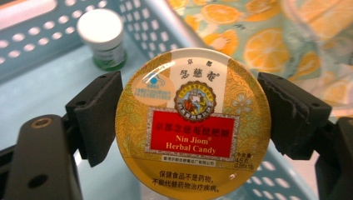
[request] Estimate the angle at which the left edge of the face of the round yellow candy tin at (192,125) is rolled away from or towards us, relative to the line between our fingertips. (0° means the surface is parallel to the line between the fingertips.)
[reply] Away by 2 deg
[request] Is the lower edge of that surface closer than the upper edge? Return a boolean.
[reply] False
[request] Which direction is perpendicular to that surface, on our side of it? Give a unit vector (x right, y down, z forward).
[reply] x=-0.04, y=0.07, z=-1.00
